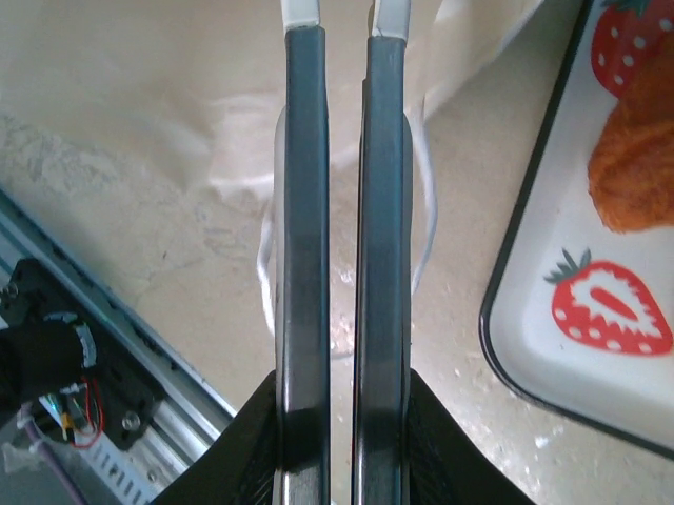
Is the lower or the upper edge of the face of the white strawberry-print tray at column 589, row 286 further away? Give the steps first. Normal (right, down, forward): [-0.37, 0.07, -0.93]
Result: lower
